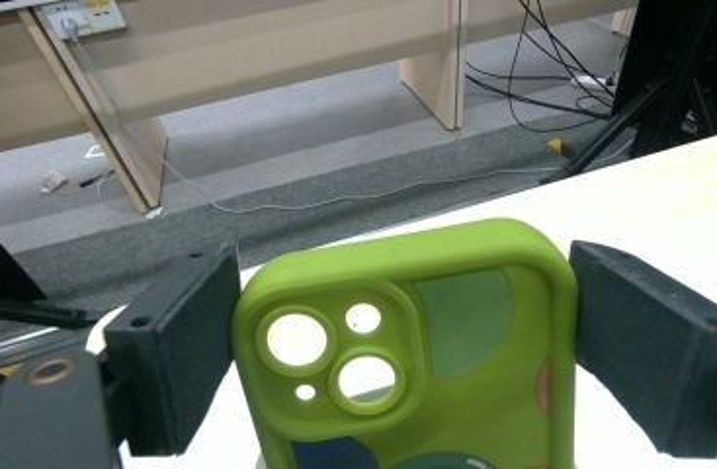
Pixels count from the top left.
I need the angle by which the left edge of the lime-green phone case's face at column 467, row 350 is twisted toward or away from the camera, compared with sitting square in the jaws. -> 1 degree toward the camera
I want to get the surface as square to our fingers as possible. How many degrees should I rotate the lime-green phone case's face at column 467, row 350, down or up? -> Turn it 3 degrees down
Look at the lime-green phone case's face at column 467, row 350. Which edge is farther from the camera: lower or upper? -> The lower edge
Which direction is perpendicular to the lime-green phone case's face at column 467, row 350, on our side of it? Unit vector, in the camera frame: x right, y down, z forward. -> [0.00, 0.26, -0.97]
